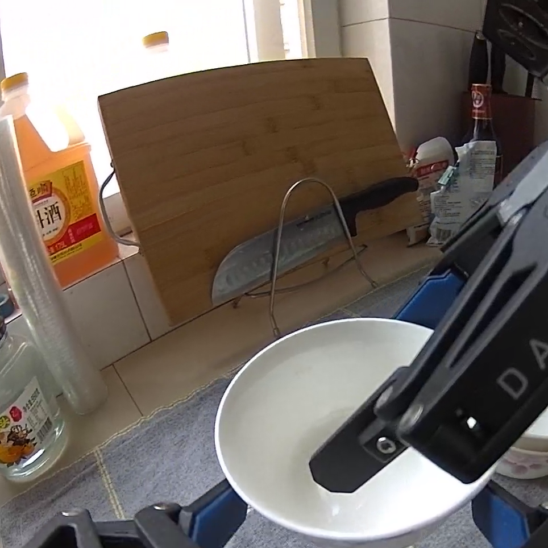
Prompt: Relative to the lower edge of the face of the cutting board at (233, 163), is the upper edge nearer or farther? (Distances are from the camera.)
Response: Farther.

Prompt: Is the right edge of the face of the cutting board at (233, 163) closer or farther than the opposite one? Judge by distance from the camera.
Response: Farther.

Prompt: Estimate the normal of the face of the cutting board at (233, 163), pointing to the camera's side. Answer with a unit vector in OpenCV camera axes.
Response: (0.42, -0.10, -0.90)

